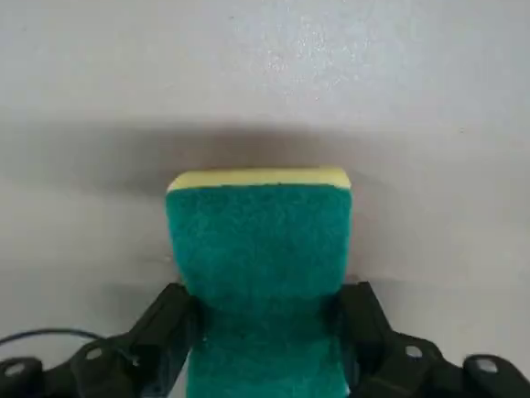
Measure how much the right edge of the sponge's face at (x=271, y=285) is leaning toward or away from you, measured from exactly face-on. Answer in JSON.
{"direction": "toward", "degrees": 1}

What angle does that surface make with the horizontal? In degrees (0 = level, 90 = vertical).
3°

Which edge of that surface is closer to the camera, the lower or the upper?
the upper edge

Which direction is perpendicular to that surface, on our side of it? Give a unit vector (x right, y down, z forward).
x=-0.04, y=0.30, z=-0.95

